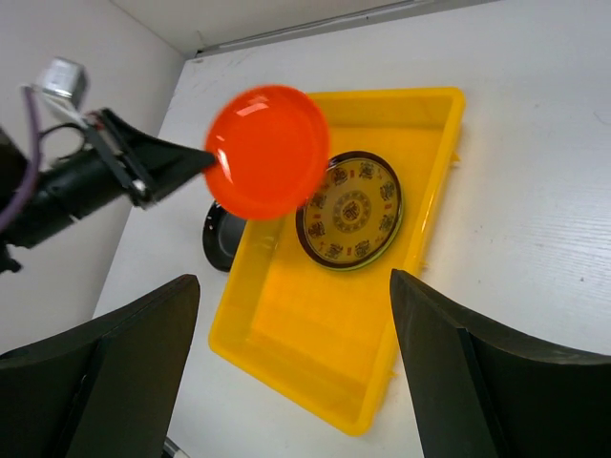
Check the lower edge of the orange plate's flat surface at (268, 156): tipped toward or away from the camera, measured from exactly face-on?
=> toward the camera
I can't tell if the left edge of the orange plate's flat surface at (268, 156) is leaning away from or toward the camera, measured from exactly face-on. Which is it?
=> away from the camera
